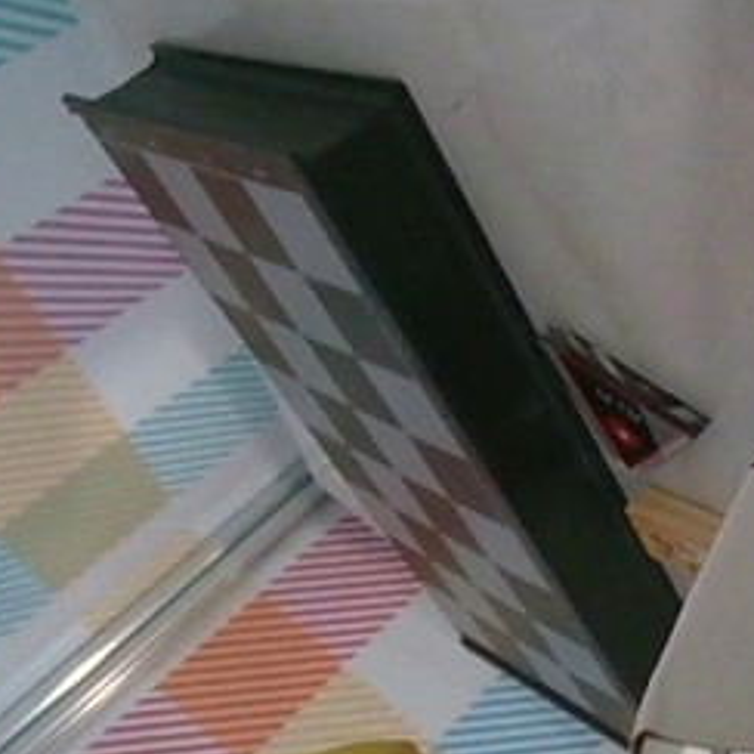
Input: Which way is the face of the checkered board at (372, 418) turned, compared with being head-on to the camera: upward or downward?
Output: down
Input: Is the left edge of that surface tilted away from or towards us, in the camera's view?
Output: away
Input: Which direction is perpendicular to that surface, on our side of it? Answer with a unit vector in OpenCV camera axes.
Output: [-0.72, 0.64, -0.27]
